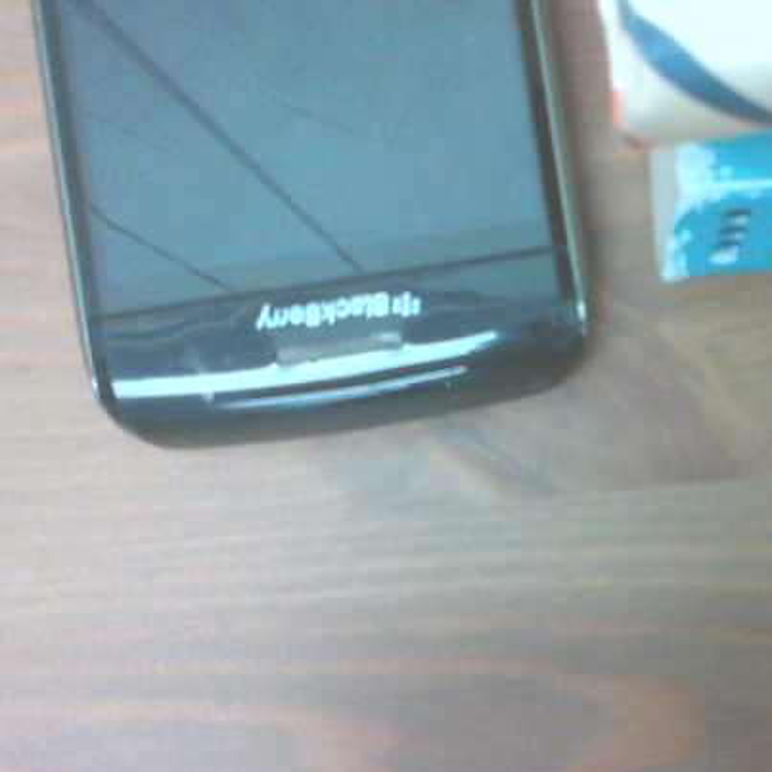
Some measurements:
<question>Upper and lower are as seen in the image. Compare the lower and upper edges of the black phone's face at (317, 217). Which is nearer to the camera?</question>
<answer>The lower edge.</answer>
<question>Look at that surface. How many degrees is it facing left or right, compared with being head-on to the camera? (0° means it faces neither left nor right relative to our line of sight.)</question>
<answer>Left by 10 degrees.</answer>
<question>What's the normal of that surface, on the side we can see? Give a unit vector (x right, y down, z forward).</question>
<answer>[-0.12, -0.10, -0.99]</answer>
